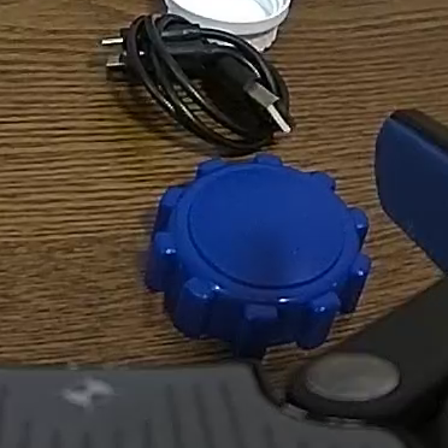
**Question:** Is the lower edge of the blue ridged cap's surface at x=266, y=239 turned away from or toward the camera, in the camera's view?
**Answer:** Toward the camera

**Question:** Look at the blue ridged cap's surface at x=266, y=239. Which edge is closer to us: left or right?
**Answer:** The left edge

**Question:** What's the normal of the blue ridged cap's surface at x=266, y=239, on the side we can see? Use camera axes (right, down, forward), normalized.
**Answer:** x=0.10, y=-0.67, z=-0.74

